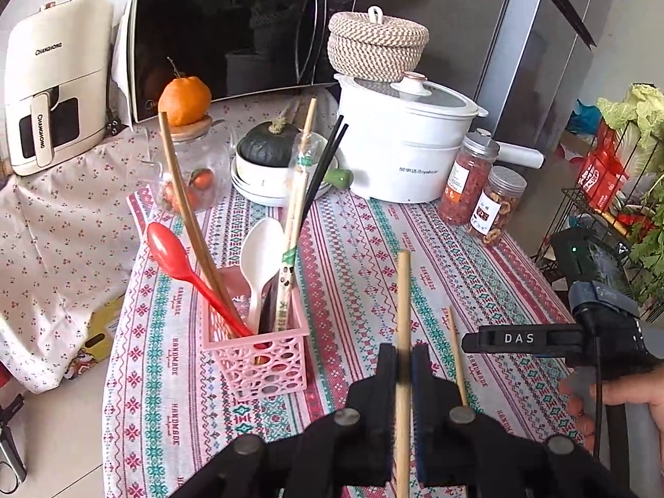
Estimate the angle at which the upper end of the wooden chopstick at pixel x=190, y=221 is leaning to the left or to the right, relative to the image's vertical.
20° to the left

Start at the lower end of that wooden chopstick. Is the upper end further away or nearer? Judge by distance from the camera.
nearer

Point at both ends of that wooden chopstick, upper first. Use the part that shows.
x=160, y=111 and x=236, y=326

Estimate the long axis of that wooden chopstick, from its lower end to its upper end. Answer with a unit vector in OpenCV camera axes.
(-0.20, -0.86, -0.47)

